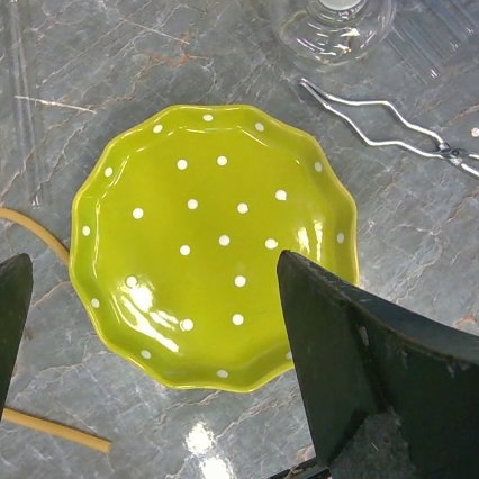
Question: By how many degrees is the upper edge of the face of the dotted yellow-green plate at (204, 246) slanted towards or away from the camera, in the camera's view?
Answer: Away by 2°.

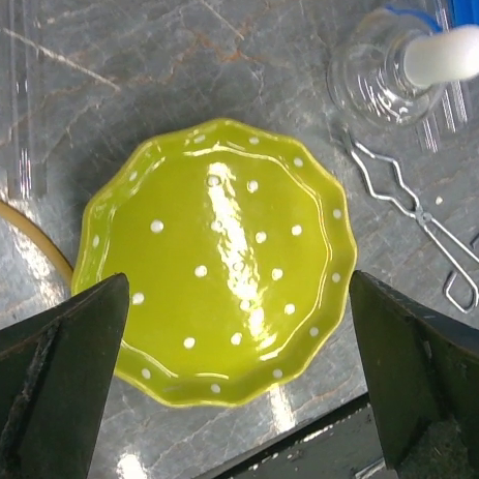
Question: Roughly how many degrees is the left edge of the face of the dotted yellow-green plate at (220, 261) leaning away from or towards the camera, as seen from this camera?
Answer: Towards by 18°.

